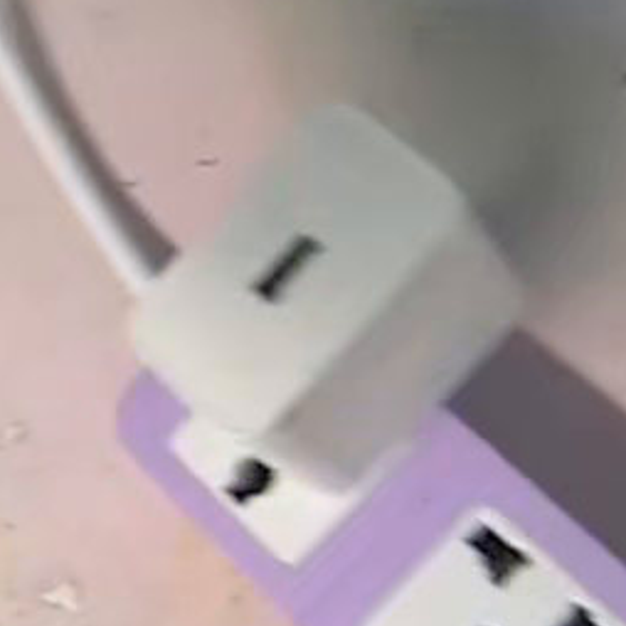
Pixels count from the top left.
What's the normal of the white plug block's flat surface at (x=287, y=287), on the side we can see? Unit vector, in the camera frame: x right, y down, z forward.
(-0.17, -0.25, -0.95)
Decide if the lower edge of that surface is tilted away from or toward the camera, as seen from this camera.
toward
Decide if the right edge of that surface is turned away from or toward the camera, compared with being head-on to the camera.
toward
